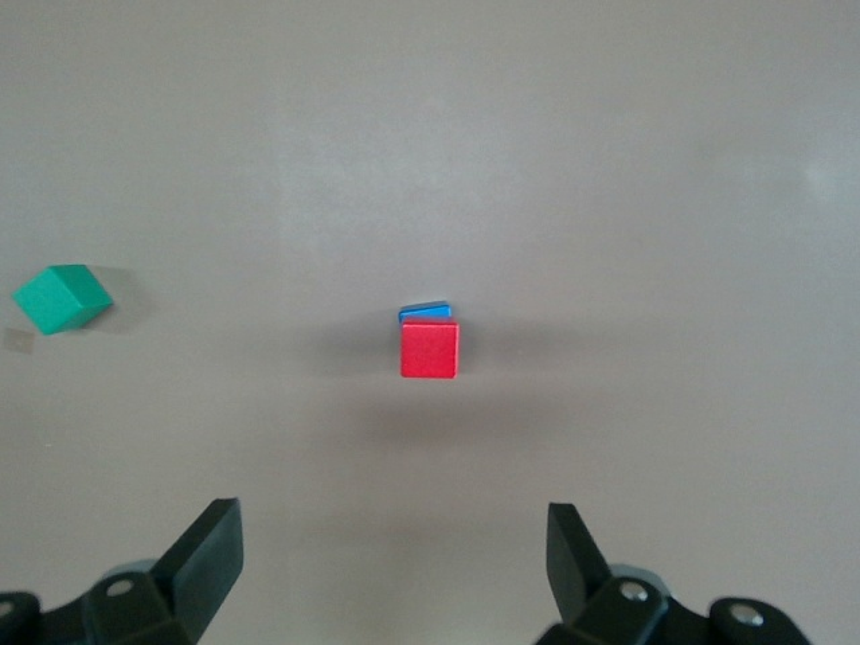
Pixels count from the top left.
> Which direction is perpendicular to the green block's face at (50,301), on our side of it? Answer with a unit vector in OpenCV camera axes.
(0.02, 0.18, -0.98)
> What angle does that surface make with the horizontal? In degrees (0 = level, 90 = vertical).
2°.
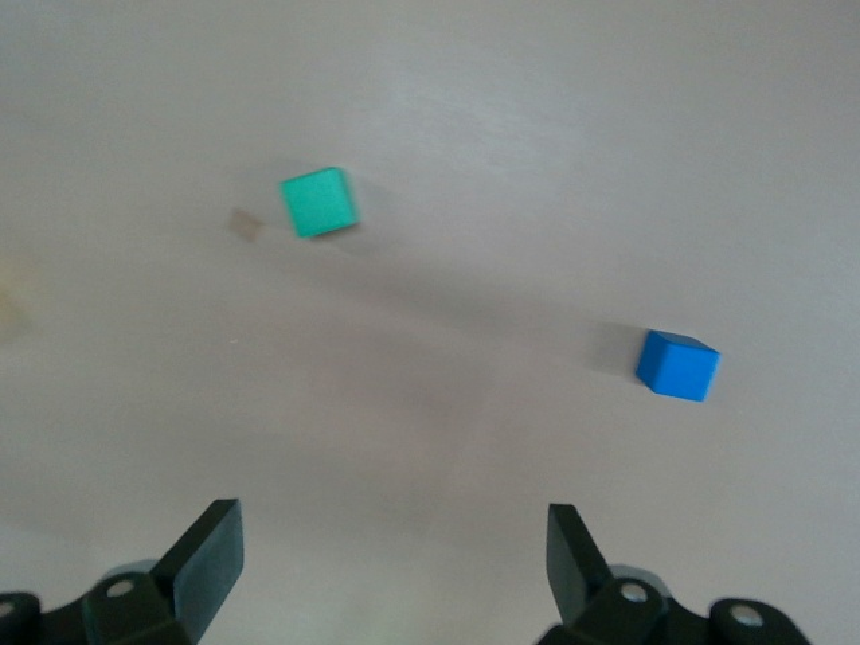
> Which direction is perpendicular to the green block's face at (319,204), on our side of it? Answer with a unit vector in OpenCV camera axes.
(-0.02, 0.28, -0.96)
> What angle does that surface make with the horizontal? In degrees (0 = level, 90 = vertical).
1°.
